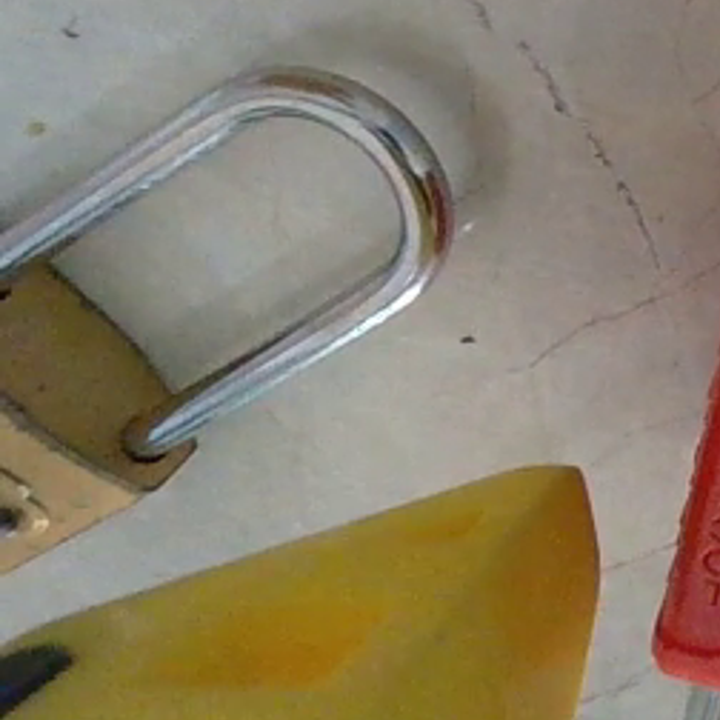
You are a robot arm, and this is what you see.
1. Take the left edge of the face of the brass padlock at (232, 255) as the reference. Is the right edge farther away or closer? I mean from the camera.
Closer
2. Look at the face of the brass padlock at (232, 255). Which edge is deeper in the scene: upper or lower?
The lower edge
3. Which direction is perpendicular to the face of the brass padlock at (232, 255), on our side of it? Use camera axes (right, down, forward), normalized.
(-0.46, 0.60, -0.66)
